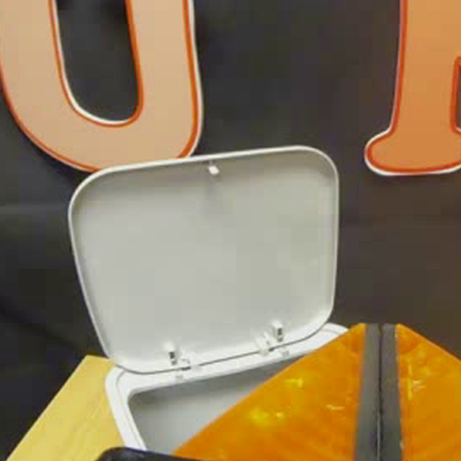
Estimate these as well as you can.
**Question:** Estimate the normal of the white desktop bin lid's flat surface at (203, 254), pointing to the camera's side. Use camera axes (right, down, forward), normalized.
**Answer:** x=0.34, y=0.47, z=-0.82

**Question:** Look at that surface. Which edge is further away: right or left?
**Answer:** the right edge

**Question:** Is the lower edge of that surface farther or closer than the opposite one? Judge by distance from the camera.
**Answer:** farther

